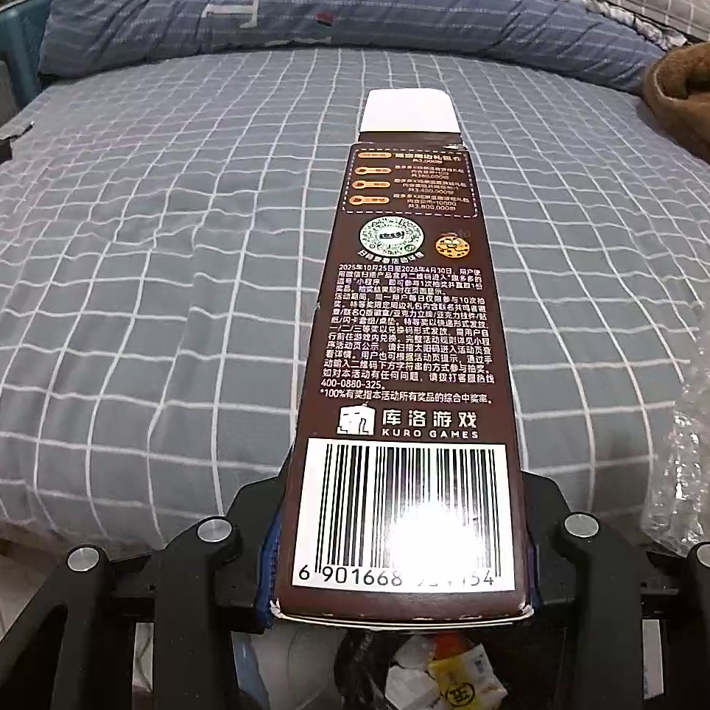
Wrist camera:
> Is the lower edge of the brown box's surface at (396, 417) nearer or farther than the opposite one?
nearer
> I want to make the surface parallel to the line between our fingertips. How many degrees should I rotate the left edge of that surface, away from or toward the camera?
0 degrees
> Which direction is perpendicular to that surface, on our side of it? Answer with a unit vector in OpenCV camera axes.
[-0.06, -0.58, -0.81]
